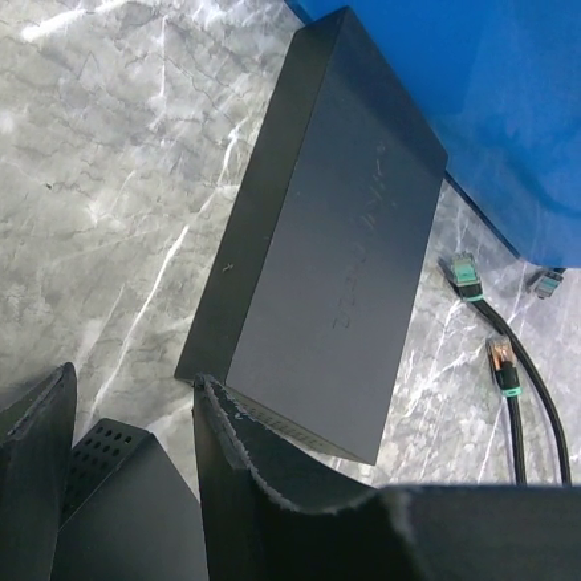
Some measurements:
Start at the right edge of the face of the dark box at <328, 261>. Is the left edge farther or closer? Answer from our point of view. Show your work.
Normal (right, down, forward): (0.78, -0.03, -0.62)
Result: Closer.
